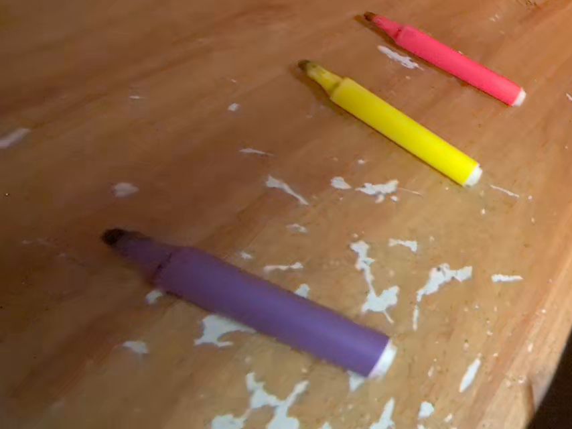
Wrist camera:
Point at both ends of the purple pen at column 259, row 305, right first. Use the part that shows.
column 390, row 364 and column 101, row 235
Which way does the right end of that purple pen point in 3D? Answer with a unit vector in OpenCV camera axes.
x=0.83, y=0.54, z=-0.15
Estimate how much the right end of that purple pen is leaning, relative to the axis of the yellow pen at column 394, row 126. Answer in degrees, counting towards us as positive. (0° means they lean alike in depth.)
0
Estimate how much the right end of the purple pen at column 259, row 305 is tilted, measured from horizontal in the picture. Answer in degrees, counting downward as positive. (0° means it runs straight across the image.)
24
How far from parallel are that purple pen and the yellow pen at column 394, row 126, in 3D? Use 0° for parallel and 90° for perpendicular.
3 degrees
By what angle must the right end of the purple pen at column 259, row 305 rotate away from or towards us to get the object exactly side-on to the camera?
Turn it 6 degrees away from us
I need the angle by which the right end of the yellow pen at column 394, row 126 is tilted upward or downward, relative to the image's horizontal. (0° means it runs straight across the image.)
33 degrees down
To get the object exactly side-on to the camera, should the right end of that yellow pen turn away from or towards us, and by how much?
Turn it 7 degrees away from us
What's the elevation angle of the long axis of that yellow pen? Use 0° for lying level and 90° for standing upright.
1 degree
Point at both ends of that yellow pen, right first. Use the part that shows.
column 478, row 180 and column 300, row 64
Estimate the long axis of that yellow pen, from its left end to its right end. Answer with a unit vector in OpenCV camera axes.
x=0.80, y=0.58, z=-0.16
